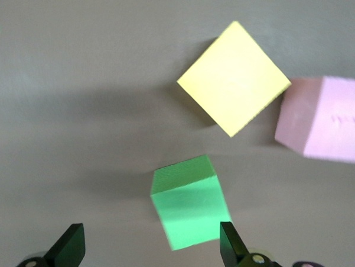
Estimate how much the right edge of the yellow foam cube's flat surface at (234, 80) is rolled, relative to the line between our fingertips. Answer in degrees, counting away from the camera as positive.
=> -3
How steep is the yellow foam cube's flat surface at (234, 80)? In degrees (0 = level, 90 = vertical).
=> 1 degree
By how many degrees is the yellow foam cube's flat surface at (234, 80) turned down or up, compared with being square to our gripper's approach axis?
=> Down by 9 degrees
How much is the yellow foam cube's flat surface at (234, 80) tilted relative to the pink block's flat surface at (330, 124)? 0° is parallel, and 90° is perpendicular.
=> 2 degrees
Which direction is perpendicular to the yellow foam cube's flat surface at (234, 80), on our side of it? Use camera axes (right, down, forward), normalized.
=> (0.01, 0.23, -0.97)
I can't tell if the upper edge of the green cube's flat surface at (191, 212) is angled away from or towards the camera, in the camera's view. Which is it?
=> Towards
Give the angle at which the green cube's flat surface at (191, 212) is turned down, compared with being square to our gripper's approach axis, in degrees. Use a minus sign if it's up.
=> 8
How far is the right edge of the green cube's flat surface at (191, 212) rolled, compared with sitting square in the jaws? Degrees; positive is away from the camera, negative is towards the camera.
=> -2
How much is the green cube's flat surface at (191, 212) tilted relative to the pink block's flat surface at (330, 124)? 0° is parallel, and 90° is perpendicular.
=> 2 degrees
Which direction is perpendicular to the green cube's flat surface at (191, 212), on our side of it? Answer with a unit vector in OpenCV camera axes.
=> (0.02, 0.21, -0.98)
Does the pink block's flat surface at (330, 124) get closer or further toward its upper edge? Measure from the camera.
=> Closer
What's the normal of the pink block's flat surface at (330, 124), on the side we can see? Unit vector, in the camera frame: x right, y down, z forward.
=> (-0.01, 0.20, -0.98)
